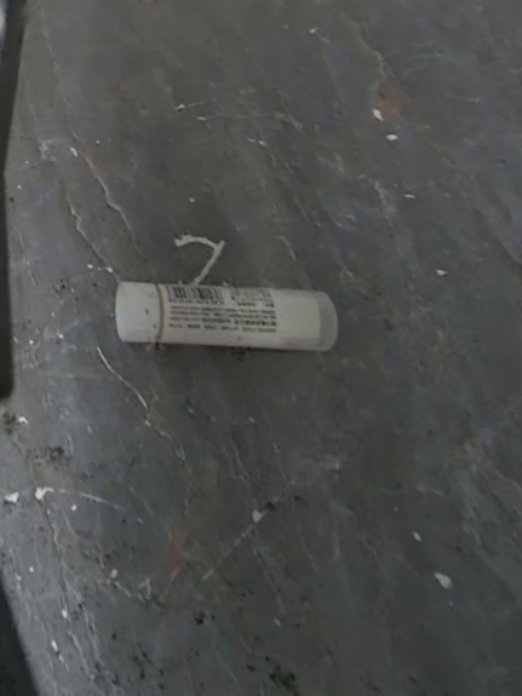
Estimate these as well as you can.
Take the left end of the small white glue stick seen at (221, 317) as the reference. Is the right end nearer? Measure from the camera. no
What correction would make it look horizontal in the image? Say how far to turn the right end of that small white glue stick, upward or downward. turn it 4° up
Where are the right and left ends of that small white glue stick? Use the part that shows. (337, 325) and (114, 310)
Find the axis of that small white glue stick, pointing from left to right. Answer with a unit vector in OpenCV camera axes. (0.93, 0.01, 0.38)
